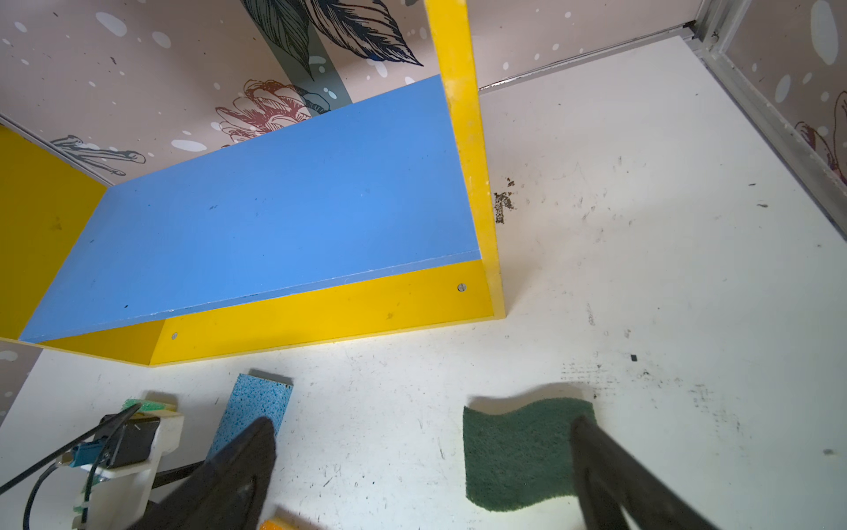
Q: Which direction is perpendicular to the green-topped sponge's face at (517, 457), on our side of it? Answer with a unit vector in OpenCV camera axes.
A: [-0.30, -0.44, -0.85]
